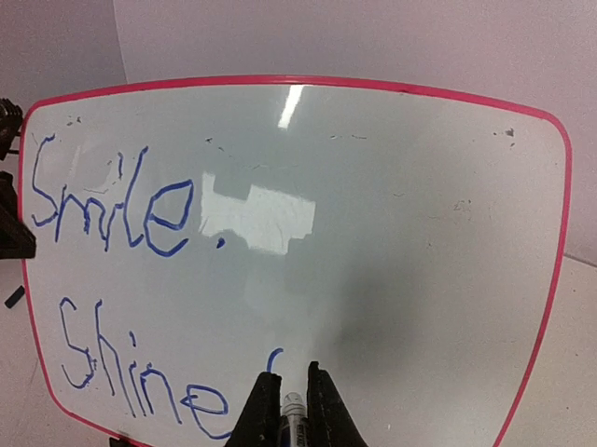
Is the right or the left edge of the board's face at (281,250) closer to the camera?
right
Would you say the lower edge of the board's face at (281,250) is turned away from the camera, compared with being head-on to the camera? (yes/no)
yes
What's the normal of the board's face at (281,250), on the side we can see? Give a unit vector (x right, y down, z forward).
x=-0.10, y=0.11, z=-0.99
